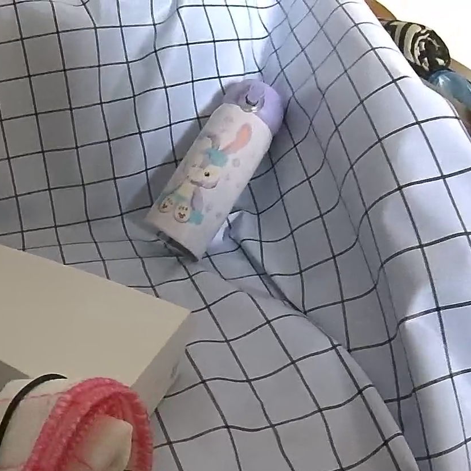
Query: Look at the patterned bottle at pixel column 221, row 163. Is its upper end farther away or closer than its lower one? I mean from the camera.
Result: farther away
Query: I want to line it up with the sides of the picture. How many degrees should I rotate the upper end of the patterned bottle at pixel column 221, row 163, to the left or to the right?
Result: turn it 30° left
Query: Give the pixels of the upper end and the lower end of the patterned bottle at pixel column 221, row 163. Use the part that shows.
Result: column 266, row 84 and column 174, row 242
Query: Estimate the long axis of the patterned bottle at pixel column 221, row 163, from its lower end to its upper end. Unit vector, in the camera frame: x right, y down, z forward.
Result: [0.51, -0.83, 0.23]
